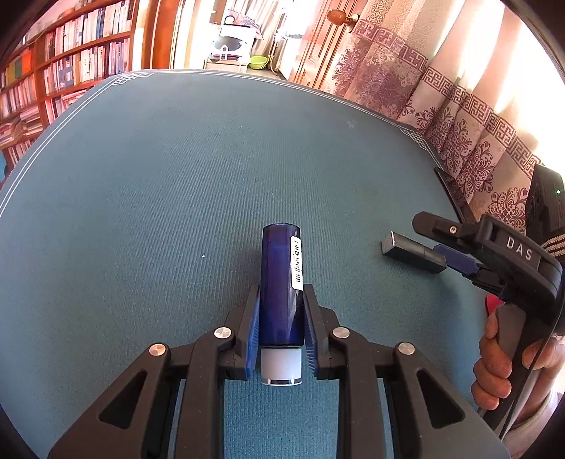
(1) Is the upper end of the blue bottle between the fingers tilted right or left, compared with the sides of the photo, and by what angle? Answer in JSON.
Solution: {"direction": "right", "degrees": 1}
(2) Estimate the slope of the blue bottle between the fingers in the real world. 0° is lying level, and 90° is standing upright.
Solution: 10°
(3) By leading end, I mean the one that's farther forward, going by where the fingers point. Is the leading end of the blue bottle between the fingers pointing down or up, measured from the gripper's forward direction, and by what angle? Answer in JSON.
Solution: {"direction": "up", "degrees": 52}
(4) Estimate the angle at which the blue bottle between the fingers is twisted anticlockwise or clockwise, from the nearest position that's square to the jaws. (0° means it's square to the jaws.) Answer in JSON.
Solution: {"direction": "clockwise", "degrees": 1}
